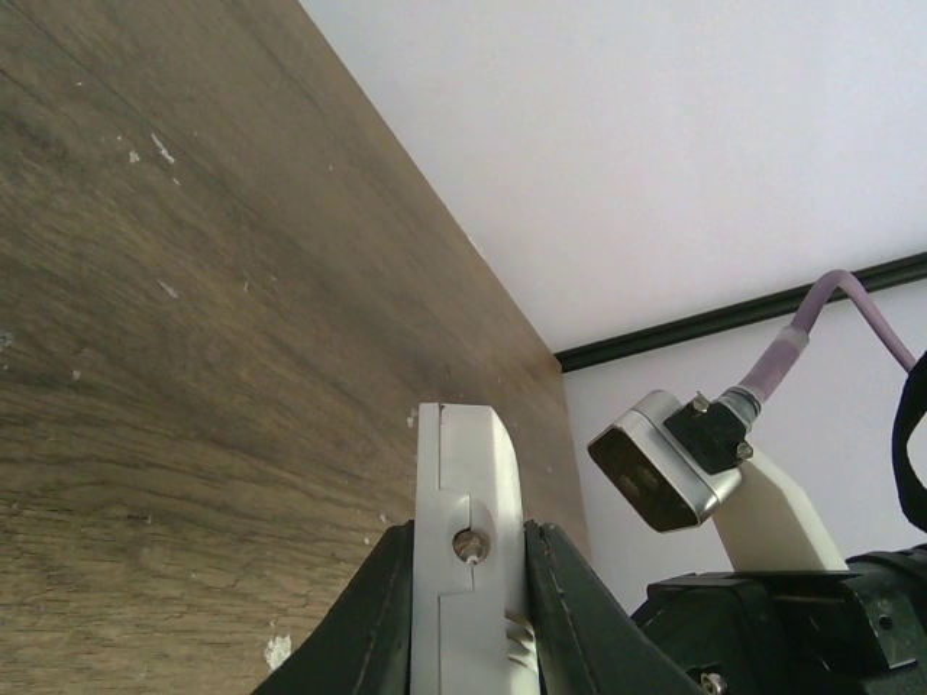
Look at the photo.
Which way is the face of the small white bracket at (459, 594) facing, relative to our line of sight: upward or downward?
Up
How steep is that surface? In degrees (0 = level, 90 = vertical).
65 deg
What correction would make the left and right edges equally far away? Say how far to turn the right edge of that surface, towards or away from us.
Turn it away from us by 1 deg
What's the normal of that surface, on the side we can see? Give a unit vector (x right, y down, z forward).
(-0.01, -0.55, -0.84)
